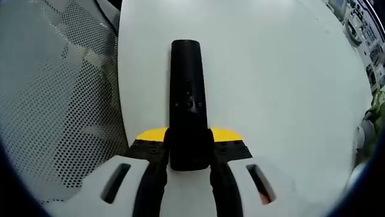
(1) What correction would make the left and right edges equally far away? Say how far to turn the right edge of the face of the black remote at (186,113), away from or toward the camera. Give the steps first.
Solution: Normal (right, down, forward): x=0.04, y=-0.16, z=-0.99
Result: 0°
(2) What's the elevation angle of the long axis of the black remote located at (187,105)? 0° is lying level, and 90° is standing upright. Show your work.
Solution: Ends: upper (184,40); lower (190,170)
Axis, lower to upper (right, down, forward): x=-0.06, y=-0.98, z=0.17
Up: x=0.02, y=-0.20, z=-0.98
Result: 2°
